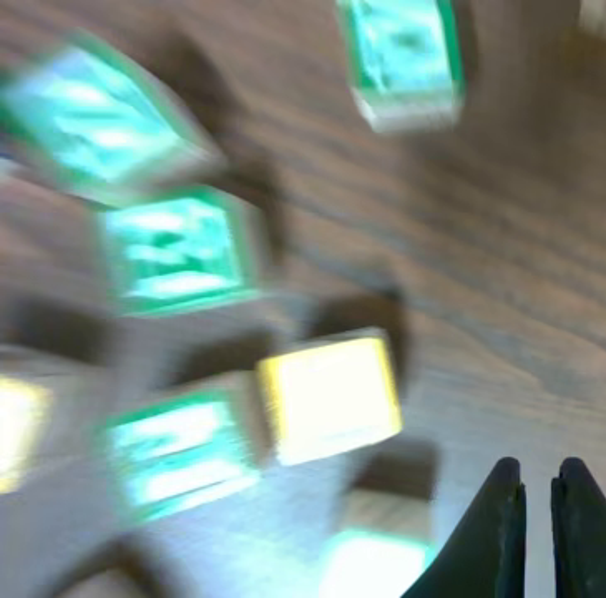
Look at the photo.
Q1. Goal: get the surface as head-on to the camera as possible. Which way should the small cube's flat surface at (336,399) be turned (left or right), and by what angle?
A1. turn it 7° right

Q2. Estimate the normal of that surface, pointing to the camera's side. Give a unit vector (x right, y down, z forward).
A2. (-0.18, 0.04, -0.98)

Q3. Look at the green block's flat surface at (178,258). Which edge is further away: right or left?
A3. left

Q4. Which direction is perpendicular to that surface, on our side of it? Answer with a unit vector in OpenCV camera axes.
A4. (-0.16, 0.04, -0.99)

